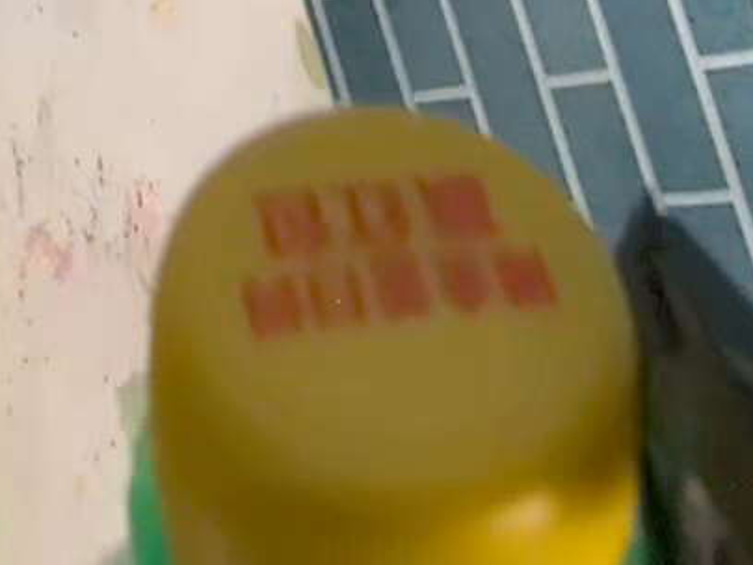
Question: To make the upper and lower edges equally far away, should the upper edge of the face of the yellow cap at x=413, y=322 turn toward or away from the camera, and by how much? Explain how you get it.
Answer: Normal (right, down, forward): x=0.09, y=-0.48, z=-0.87
Result: turn it toward the camera by 28 degrees

